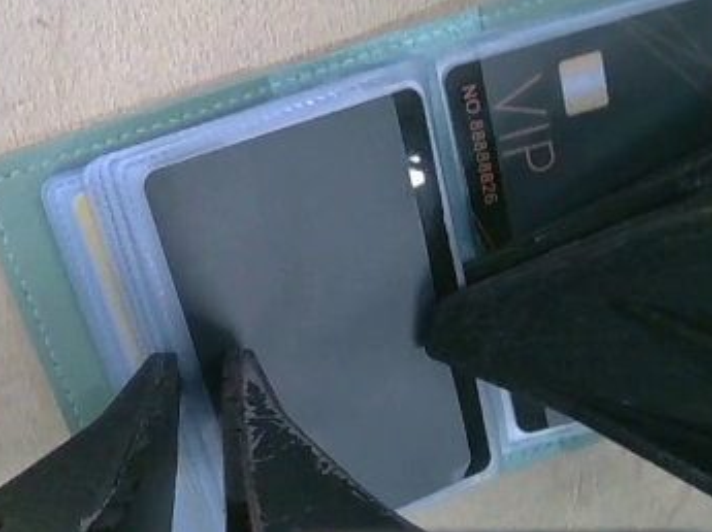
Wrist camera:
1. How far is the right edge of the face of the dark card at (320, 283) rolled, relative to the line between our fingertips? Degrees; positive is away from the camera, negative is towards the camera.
10
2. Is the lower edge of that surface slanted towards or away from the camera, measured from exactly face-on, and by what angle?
Away by 19 degrees.
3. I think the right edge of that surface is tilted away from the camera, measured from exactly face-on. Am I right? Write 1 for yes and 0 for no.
1
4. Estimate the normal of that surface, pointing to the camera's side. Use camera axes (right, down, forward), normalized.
x=0.31, y=0.29, z=-0.91
